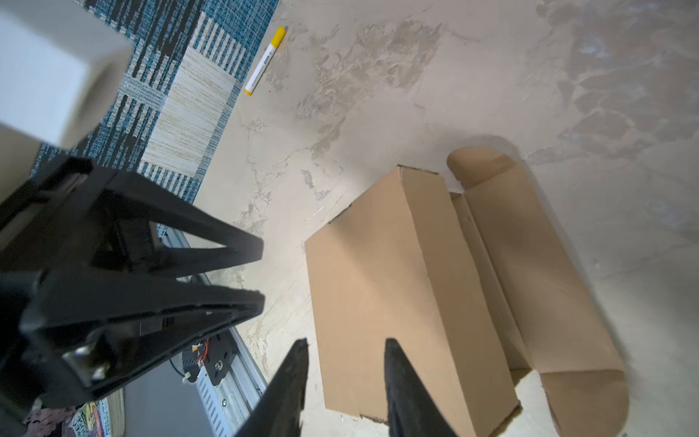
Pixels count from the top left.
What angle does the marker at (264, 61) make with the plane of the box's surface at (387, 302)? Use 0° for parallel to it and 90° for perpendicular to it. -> 18°
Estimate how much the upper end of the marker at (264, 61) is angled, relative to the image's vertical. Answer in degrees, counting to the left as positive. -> -29
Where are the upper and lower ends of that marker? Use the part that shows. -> (283, 27) and (246, 93)
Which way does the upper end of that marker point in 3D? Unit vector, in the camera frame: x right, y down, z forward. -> x=0.62, y=-0.74, z=-0.25
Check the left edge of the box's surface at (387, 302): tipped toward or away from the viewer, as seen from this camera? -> Away
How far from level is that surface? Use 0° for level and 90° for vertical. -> 20°
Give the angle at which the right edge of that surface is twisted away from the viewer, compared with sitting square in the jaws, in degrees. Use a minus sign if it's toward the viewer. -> -55
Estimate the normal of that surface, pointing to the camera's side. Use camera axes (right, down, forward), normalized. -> x=-0.80, y=-0.05, z=-0.60
